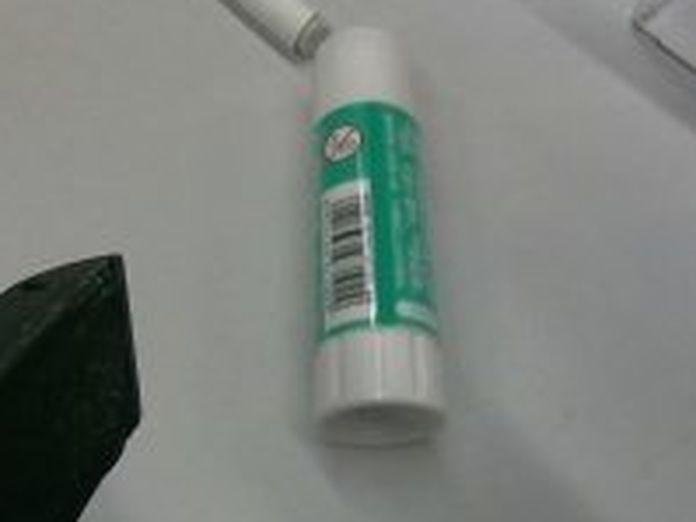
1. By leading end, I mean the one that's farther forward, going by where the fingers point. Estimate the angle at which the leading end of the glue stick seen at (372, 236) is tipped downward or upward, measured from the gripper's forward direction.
up by 39°
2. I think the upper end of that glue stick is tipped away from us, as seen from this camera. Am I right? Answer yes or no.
yes
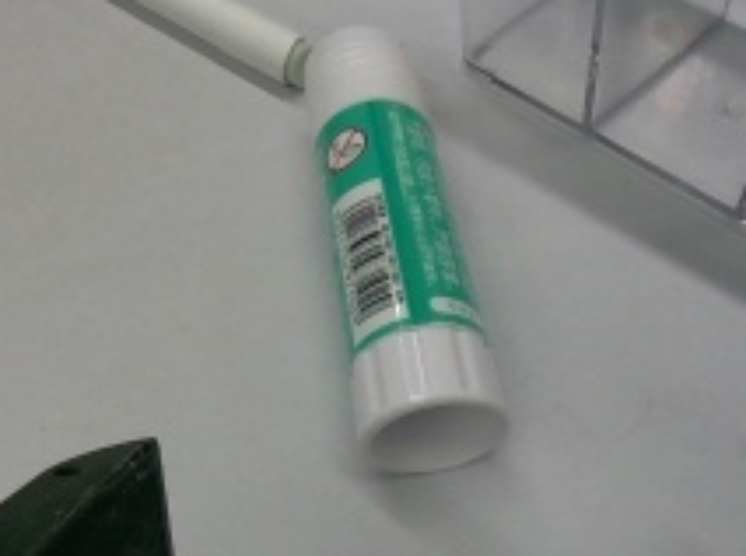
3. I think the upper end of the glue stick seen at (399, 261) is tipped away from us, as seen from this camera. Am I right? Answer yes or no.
yes
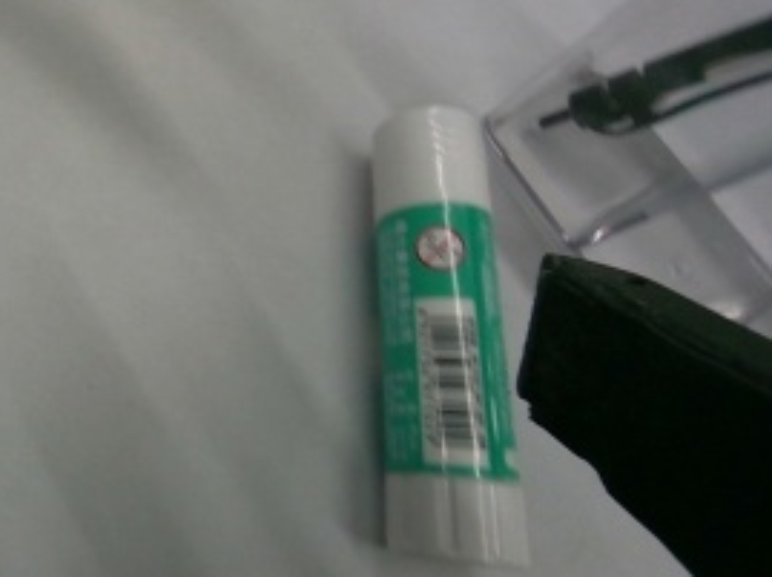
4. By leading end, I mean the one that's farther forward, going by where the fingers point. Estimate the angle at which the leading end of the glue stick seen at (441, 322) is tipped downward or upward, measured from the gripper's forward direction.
up by 50°
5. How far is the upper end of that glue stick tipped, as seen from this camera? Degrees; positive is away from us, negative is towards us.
17
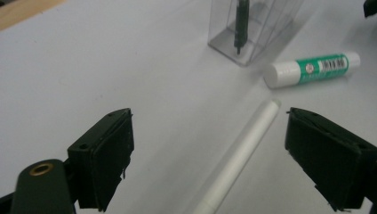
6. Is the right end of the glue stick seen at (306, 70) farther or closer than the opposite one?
farther
